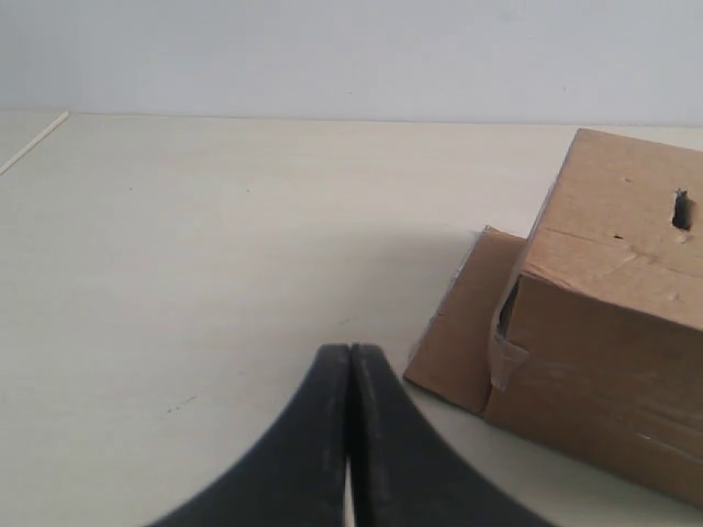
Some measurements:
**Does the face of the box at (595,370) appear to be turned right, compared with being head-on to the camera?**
no

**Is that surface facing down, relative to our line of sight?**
yes

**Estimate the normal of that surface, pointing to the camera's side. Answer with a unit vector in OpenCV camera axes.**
[-0.45, 0.58, -0.68]

